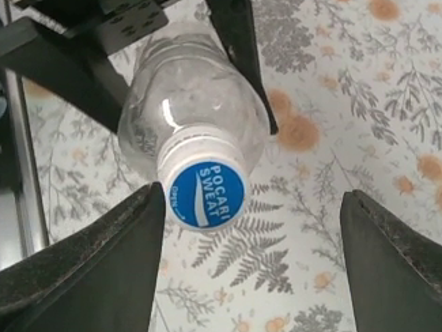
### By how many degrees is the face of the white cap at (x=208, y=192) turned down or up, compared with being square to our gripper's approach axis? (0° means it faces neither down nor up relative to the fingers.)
Up by 31 degrees.

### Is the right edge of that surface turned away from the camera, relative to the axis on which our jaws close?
Yes.

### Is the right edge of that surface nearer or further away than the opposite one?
Further away.

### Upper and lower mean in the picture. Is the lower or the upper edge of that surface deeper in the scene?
Lower.

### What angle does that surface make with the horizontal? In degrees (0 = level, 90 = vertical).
51 degrees.

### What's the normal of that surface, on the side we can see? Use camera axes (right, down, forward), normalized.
(0.15, 0.38, -0.91)

